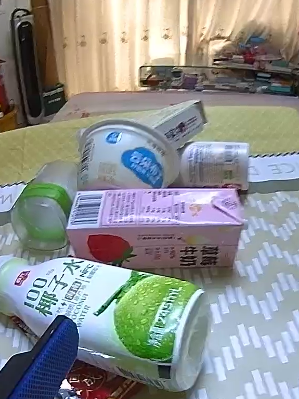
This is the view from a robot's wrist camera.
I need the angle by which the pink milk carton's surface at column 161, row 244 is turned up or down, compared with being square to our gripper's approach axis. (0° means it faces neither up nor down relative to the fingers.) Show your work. Normal (right, down, forward): x=-0.03, y=0.67, z=-0.74
Fingers: x=0.15, y=-0.16, z=0.97
Result: 33° down
